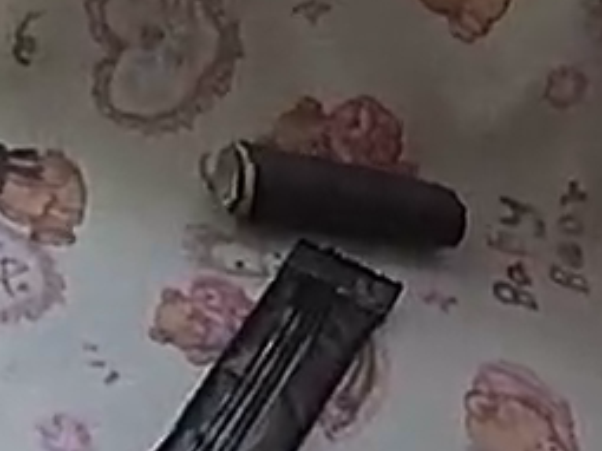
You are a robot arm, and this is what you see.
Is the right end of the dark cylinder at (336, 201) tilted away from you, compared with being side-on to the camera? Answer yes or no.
yes
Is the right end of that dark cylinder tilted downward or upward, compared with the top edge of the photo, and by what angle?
downward by 12 degrees
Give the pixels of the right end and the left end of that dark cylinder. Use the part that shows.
(466, 230) and (204, 175)
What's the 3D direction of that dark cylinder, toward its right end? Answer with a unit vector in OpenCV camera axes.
[0.89, 0.18, 0.41]
